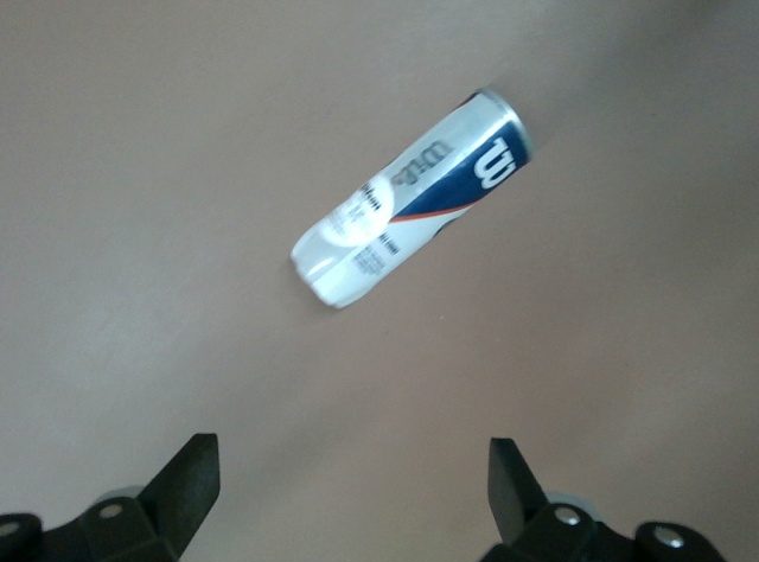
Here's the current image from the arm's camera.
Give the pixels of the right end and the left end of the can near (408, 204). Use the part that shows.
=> (516, 113) and (309, 288)
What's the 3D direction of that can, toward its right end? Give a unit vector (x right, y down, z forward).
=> (0.77, -0.64, -0.09)
